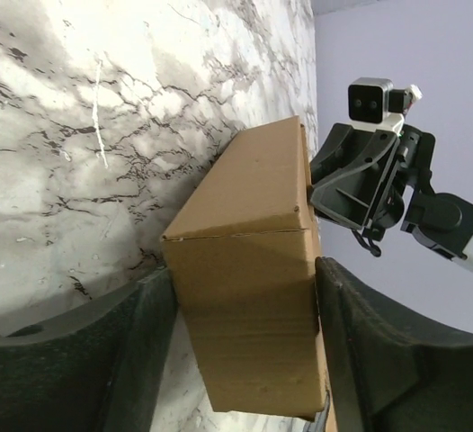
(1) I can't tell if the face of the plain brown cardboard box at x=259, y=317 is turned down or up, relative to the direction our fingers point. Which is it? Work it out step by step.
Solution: Normal (right, down, forward): x=-0.17, y=0.34, z=-0.92
Fingers: x=0.04, y=-0.76, z=0.65
Result: up
